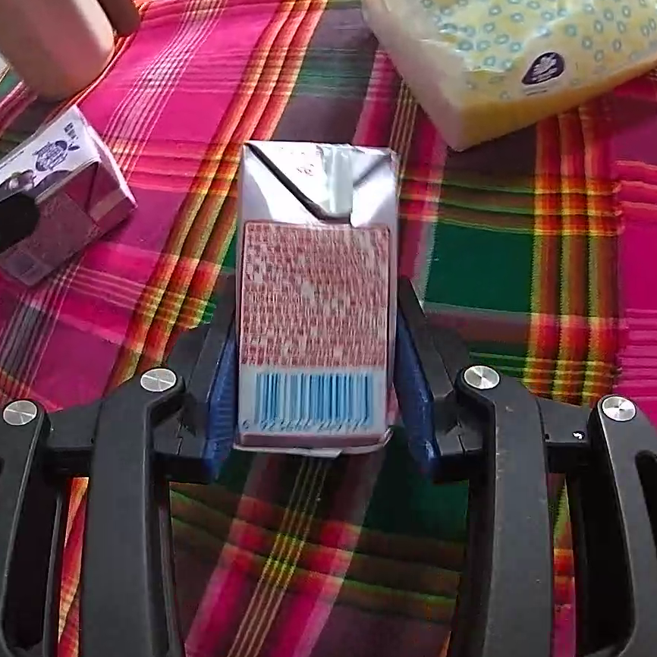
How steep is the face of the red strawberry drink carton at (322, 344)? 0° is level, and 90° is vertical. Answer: 30°
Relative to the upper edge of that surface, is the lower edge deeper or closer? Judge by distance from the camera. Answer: deeper
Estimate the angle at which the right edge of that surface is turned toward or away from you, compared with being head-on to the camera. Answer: 3° away from me
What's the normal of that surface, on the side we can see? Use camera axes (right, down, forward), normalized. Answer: [0.07, 0.14, -0.99]
